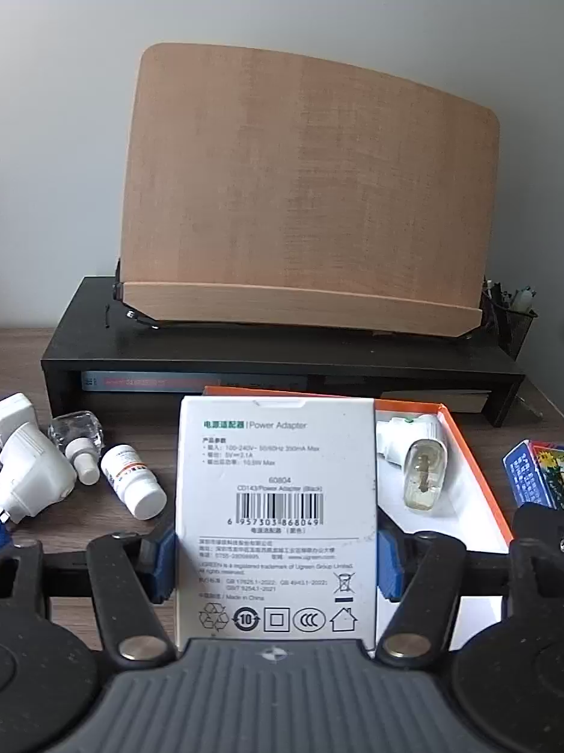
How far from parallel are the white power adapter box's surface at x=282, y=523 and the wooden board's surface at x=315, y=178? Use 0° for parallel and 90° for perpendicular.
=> 37 degrees
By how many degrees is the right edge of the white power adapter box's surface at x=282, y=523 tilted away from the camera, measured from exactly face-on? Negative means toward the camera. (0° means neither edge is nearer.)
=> 0
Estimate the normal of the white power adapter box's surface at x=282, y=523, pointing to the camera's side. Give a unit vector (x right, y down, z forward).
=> x=0.00, y=-0.29, z=-0.96
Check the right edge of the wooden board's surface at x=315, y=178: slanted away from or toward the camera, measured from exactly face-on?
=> Away
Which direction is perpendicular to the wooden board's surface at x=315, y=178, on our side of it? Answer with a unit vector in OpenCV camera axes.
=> x=0.20, y=0.32, z=-0.93
